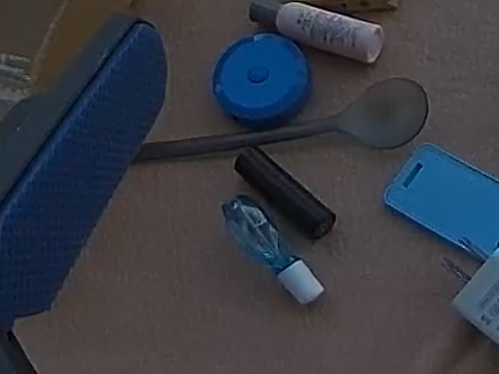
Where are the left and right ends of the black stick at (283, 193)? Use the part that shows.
(239, 152) and (329, 233)

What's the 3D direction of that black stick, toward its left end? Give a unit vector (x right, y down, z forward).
x=-0.65, y=-0.64, z=0.40

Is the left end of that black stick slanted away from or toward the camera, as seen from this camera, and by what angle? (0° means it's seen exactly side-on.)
Away by 21°.

